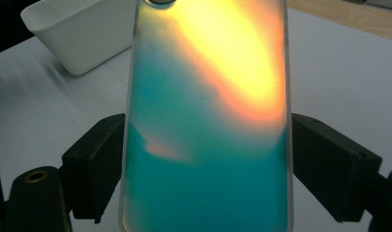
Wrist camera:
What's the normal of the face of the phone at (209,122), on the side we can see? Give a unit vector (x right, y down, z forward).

(0.02, -0.17, -0.99)

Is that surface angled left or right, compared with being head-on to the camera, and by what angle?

Right by 5 degrees.

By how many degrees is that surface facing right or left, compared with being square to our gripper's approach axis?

Left by 2 degrees.

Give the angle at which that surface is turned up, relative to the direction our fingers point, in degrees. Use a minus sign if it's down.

27

